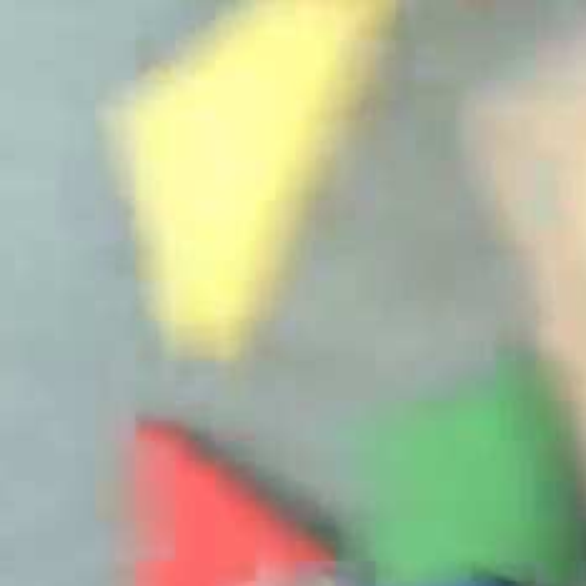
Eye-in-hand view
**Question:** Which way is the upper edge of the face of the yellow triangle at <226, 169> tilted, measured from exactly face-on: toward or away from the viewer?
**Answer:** Away.

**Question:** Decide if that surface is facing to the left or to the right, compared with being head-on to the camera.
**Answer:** Left.

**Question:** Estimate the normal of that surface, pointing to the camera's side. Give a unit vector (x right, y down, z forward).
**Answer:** x=-0.47, y=-0.46, z=-0.75

